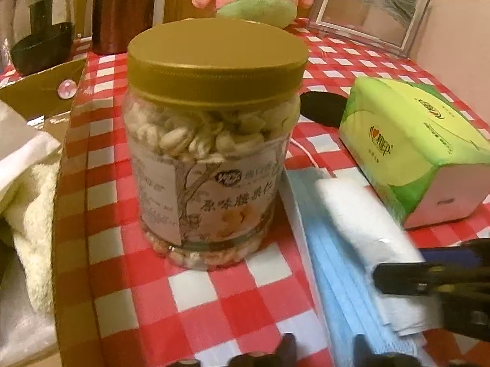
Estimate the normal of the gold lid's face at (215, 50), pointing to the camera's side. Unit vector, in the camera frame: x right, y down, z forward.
x=0.10, y=-0.71, z=-0.69
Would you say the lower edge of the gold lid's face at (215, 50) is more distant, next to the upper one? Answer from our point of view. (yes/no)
no
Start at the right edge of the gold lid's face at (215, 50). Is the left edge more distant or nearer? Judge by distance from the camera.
nearer
